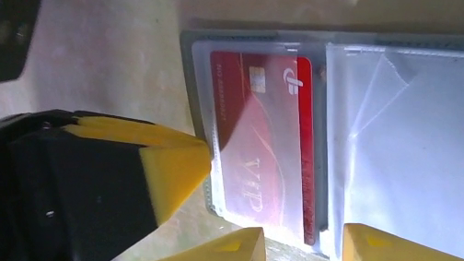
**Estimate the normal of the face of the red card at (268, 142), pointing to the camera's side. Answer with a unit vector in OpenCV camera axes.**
(-0.67, 0.31, -0.68)

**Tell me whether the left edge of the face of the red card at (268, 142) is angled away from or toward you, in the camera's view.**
away from me

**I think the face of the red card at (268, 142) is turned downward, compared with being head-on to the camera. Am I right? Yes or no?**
yes

